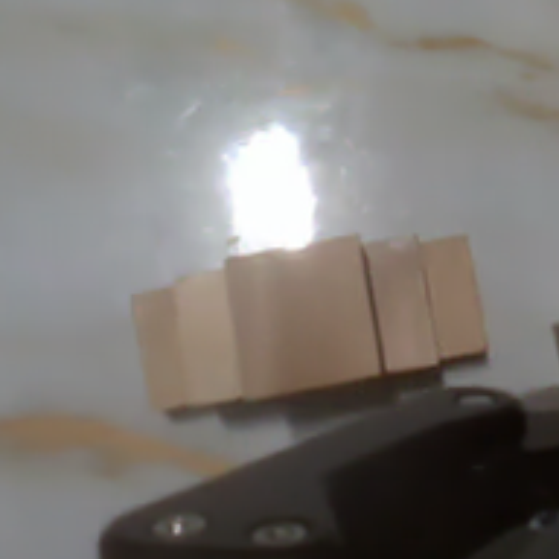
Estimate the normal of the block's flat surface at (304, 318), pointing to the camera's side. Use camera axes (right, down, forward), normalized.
x=-0.05, y=-0.06, z=-1.00
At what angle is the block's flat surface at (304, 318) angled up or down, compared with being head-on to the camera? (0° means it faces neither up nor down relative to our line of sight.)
2 degrees up
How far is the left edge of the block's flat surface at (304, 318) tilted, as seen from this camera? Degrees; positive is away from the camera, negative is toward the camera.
2
